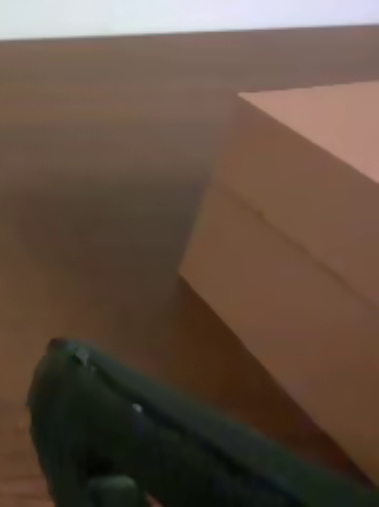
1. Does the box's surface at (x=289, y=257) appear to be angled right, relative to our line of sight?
no
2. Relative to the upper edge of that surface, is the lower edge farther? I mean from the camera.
yes
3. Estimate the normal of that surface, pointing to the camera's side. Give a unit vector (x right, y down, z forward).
x=-0.88, y=0.14, z=-0.46
